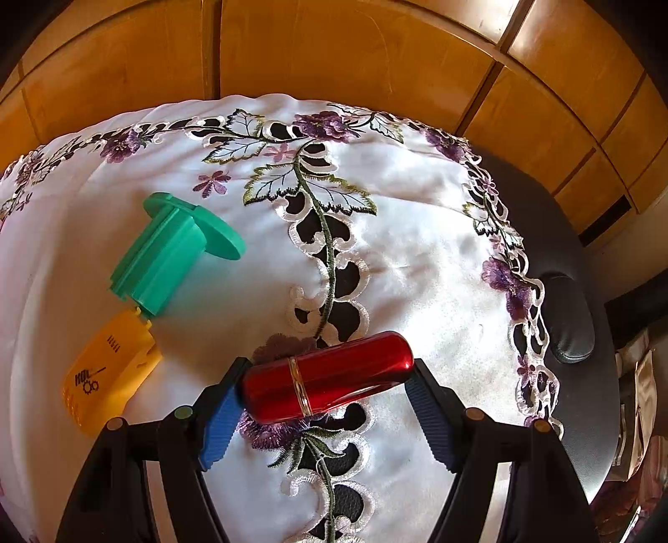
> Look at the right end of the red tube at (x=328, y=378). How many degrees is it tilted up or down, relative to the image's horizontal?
Up by 17°.
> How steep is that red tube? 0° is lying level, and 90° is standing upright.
8°.
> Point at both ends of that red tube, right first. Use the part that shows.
(x=410, y=350) and (x=244, y=400)
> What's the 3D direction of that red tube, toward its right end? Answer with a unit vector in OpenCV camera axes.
x=0.95, y=-0.24, z=0.21
